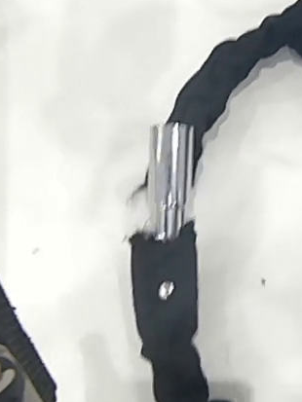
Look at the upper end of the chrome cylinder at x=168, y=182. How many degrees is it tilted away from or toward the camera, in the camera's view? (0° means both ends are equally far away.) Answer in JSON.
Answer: {"direction": "away", "degrees": 4}
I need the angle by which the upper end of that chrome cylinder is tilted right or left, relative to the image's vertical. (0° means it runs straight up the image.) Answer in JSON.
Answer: {"direction": "right", "degrees": 3}
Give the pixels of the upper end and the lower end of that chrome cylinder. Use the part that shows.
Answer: x=171, y=122 and x=166, y=241
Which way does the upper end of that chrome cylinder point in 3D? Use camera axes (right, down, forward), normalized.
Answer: x=0.05, y=-1.00, z=0.04
